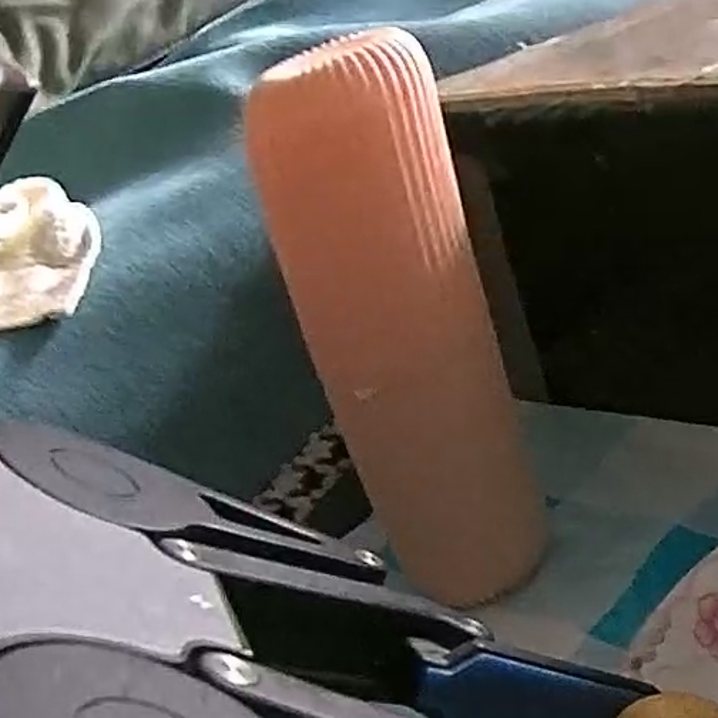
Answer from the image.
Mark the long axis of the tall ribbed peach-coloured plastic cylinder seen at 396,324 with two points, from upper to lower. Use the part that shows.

322,44 and 496,600

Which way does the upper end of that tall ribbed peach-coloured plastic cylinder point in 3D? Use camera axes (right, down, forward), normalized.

x=-0.34, y=-0.86, z=-0.38

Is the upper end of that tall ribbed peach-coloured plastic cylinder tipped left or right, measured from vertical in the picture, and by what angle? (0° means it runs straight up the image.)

Left by 17°.

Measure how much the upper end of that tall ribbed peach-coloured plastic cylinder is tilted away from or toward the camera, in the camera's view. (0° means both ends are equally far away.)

Toward by 23°.

